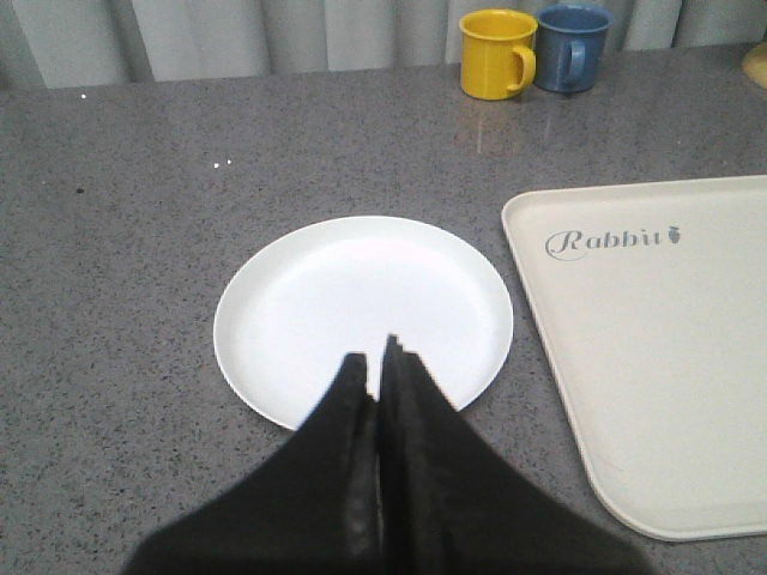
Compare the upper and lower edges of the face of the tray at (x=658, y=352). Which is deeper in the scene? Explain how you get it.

Normal (right, down, forward): (-0.06, -0.71, -0.70)
Result: Upper

